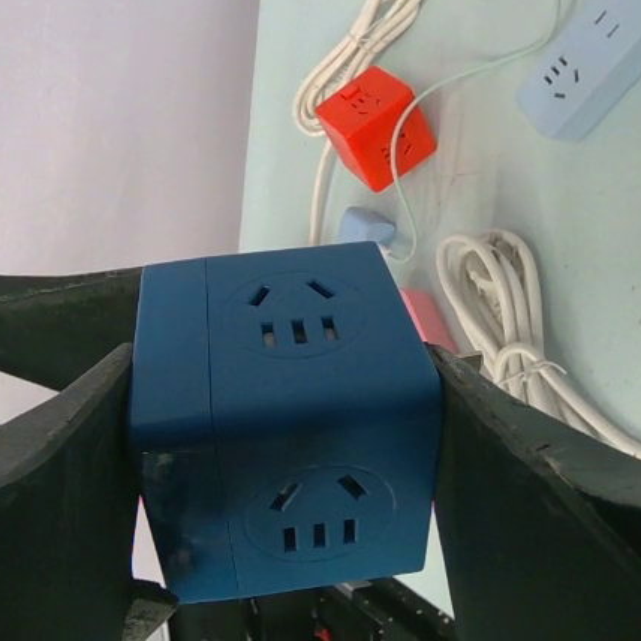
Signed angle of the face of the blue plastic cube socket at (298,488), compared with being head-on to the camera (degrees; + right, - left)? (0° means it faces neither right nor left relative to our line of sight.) 11
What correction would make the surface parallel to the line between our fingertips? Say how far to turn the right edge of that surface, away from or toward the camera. turn it toward the camera by 7°
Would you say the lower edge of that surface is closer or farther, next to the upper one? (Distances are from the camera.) farther
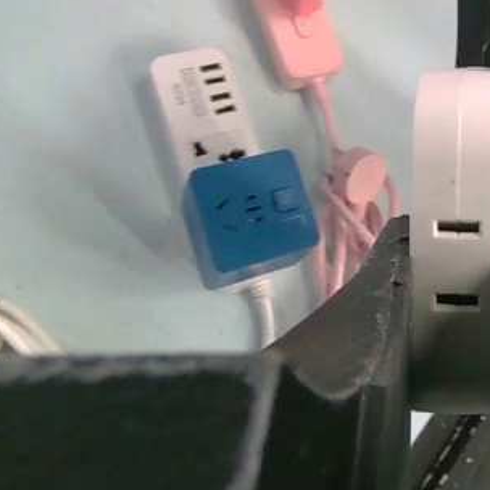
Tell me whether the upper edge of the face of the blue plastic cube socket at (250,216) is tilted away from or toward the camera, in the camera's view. away from the camera
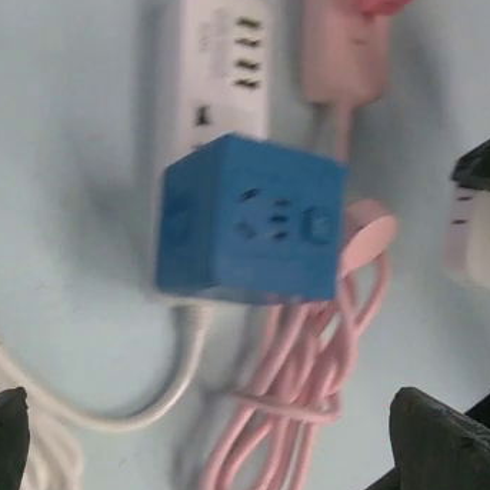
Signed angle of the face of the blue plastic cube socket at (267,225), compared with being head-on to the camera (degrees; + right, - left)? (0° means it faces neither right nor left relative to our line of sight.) 31
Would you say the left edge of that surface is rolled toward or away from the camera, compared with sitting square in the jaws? toward the camera
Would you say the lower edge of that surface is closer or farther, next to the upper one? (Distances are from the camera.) closer
